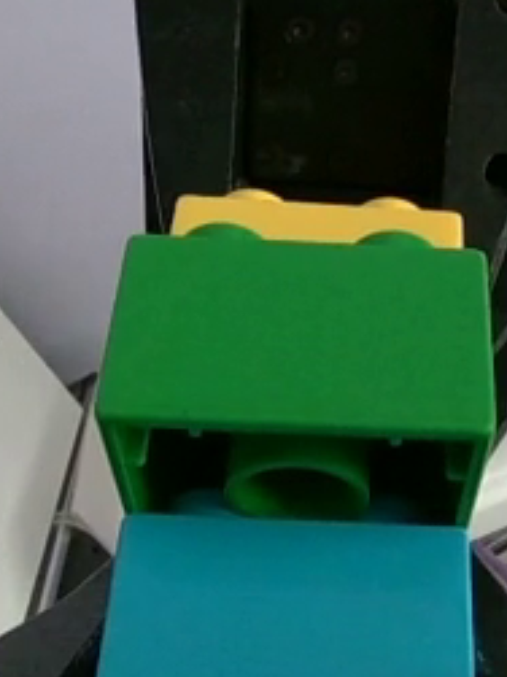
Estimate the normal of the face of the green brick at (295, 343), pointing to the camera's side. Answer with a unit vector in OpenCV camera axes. (-0.04, -0.60, -0.80)
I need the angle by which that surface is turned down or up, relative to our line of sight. 37 degrees up.
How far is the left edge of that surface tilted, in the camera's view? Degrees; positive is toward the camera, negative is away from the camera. 0
